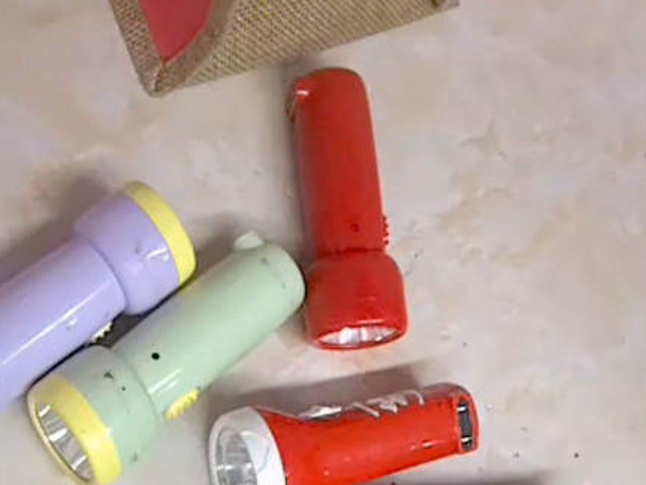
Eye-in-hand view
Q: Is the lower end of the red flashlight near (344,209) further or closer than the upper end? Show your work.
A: Ends: lower (365,347); upper (322,70)
Axis, upper to lower (right, down, forward): x=0.14, y=0.92, z=-0.36
Result: closer
